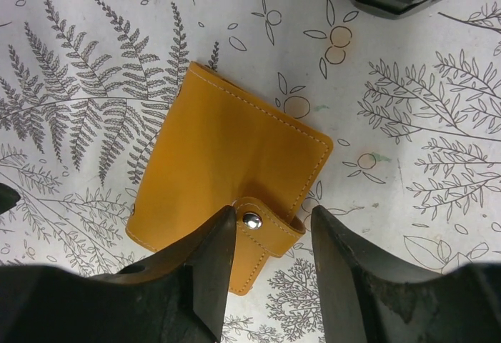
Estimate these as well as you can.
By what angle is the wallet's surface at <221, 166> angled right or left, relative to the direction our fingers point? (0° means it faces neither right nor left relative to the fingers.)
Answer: 15° left
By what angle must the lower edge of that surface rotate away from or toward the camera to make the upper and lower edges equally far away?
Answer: turn it 14° toward the camera
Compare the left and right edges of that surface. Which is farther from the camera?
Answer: the left edge
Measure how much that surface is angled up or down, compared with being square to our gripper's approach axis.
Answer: 36° up
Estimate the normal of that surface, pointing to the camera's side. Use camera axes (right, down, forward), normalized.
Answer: [-0.29, 0.23, -0.93]
